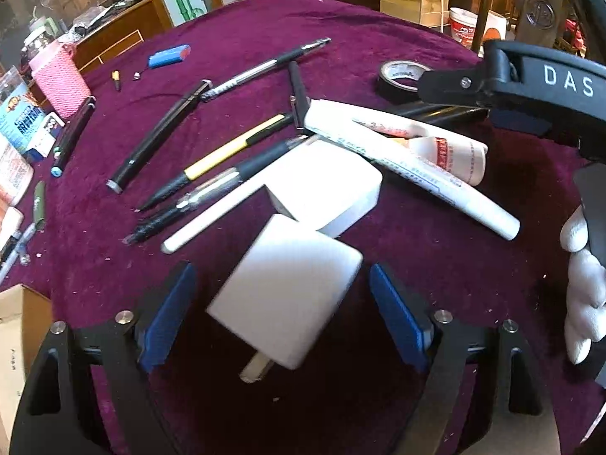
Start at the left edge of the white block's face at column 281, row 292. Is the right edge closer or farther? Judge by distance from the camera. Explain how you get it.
Normal (right, down, forward): x=-0.08, y=-0.44, z=-0.90
Result: closer
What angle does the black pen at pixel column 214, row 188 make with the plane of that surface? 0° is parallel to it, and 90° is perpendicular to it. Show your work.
Ends: right column 306, row 134; left column 125, row 245
Axis, left to right (right, down, forward): x=0.83, y=-0.53, z=0.14
Other normal: x=-0.08, y=-0.44, z=-0.90
Result: 2 degrees
